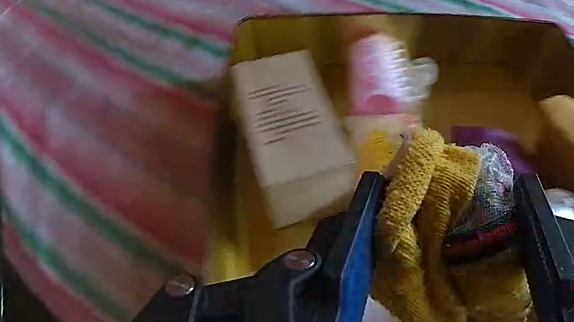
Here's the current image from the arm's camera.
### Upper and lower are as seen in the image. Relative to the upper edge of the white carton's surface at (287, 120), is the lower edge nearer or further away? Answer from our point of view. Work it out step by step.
Normal (right, down, forward): x=-0.08, y=-0.56, z=-0.83
Result: Nearer

